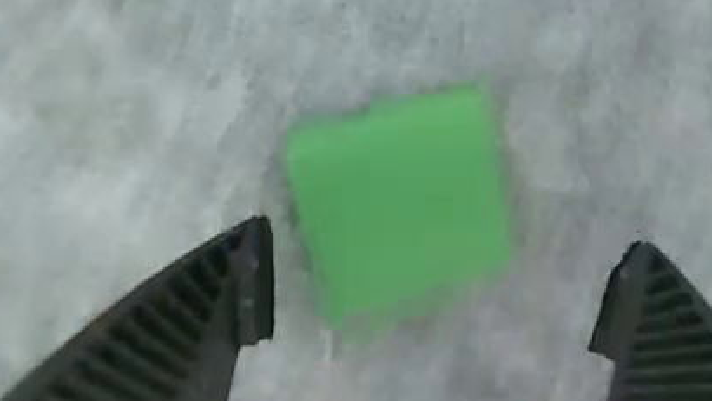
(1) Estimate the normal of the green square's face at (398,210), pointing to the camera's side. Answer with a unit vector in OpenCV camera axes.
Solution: x=0.23, y=0.24, z=-0.94
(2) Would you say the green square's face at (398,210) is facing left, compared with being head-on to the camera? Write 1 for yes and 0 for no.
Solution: 0
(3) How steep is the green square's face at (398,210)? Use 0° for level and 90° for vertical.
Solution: 2°
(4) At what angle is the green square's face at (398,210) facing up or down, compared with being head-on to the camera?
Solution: Down by 15°
